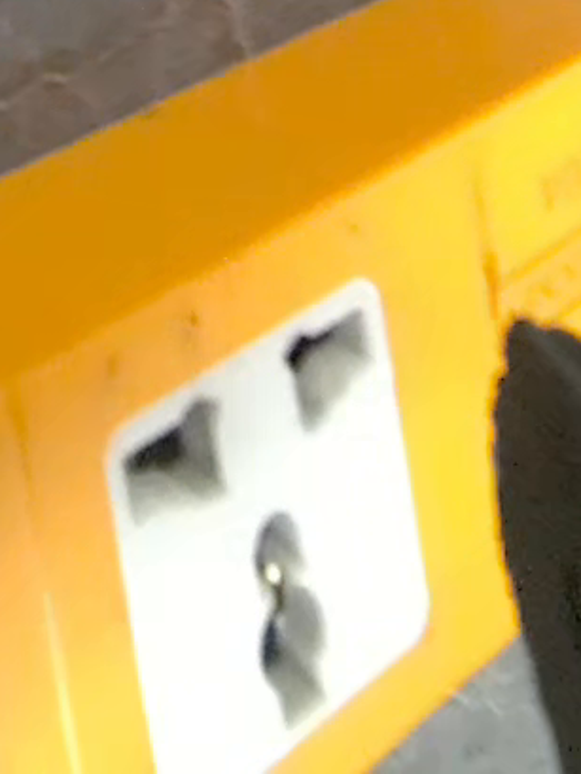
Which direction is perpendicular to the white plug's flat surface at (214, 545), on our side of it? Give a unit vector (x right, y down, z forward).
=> x=0.70, y=0.29, z=-0.65
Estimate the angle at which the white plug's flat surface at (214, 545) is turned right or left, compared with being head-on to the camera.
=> 45° right
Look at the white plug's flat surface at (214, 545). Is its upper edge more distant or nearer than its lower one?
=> nearer
